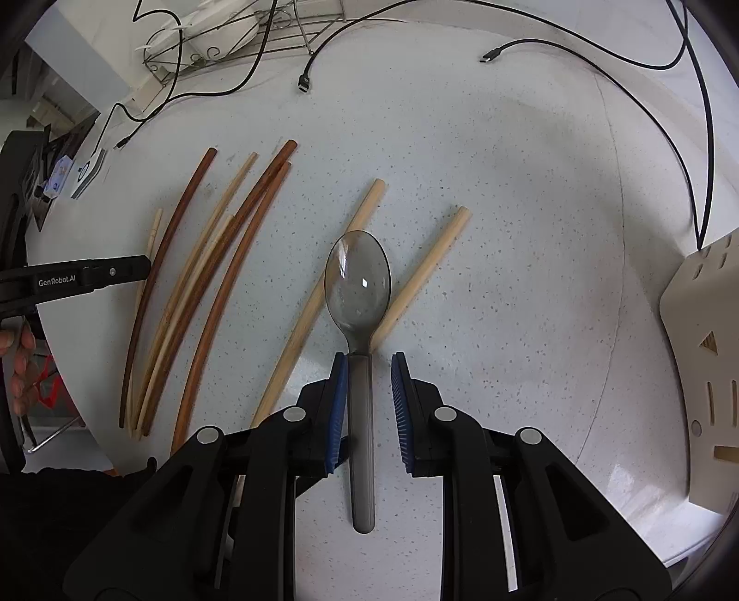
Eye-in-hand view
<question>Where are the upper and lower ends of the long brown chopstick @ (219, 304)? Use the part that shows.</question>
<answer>(289, 162) and (176, 455)</answer>
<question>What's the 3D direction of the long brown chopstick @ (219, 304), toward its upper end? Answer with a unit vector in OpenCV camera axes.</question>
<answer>[0.37, -0.92, 0.12]</answer>
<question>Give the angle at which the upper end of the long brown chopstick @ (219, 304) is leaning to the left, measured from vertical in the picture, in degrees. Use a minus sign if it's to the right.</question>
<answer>-21</answer>
